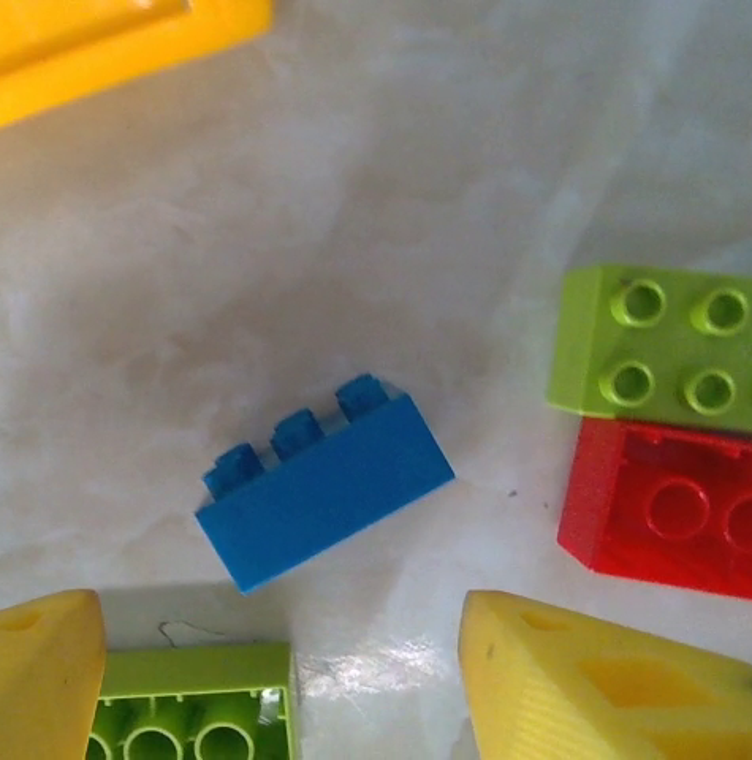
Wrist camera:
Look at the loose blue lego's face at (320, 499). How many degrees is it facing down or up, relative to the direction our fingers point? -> up by 20°
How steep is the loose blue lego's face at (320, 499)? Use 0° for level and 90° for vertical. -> 2°
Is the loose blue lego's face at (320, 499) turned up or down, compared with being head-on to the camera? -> down
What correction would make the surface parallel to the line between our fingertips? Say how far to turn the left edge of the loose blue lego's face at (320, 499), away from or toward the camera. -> turn it toward the camera by 2°
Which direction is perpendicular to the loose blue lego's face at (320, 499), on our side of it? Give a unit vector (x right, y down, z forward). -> (0.11, 0.09, -0.99)
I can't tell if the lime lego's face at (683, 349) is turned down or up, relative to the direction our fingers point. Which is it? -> up
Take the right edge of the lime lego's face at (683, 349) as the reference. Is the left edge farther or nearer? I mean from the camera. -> nearer
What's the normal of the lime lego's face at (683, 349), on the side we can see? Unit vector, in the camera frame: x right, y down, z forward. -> (0.08, 0.07, -0.99)
